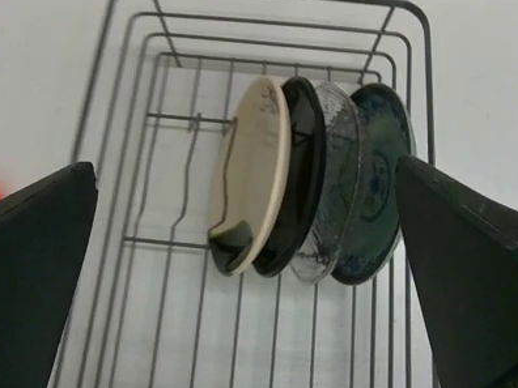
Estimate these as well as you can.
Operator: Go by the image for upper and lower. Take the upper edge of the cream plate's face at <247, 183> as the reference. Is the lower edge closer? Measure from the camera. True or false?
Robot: True.
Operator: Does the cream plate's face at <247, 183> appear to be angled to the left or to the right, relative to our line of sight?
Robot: Left.
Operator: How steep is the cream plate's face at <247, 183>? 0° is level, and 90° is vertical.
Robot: 67°.
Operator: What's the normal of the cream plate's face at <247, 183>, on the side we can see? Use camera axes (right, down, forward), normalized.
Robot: [-0.92, -0.16, -0.36]
